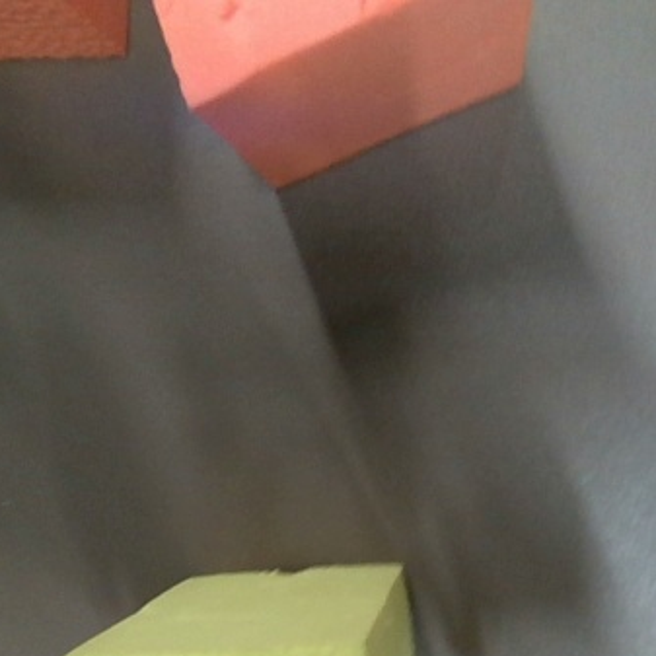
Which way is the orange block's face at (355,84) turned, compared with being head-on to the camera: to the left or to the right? right
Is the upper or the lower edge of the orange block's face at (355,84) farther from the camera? lower
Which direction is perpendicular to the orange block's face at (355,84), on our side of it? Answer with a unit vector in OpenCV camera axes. [0.33, 0.93, -0.16]
